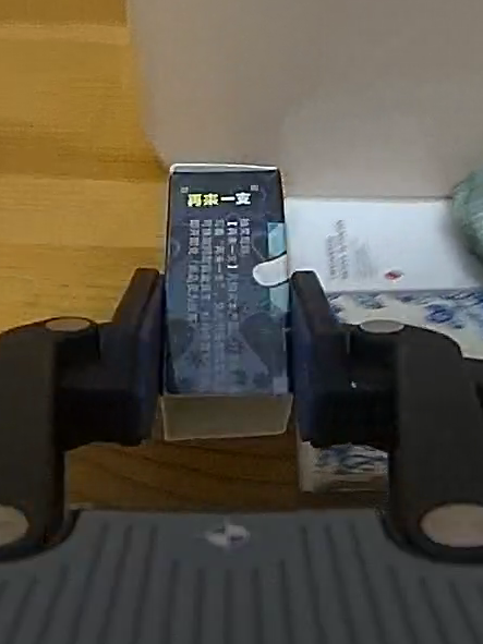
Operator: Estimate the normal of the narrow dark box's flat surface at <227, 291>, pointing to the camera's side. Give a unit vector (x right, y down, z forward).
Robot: x=-0.03, y=-0.42, z=-0.91
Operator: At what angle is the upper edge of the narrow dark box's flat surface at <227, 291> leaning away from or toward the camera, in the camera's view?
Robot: Away by 27°
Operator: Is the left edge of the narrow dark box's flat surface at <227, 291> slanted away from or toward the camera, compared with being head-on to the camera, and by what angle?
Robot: Away by 3°
